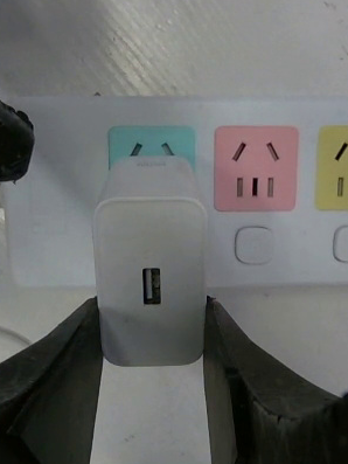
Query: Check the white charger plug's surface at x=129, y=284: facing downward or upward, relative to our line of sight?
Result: Down
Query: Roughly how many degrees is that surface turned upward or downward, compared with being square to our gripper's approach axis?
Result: 36° up
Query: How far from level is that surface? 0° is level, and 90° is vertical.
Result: 3°
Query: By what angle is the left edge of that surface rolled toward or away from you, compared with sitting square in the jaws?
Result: 2° toward
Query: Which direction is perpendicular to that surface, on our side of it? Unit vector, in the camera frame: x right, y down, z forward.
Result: x=0.03, y=0.20, z=-0.98
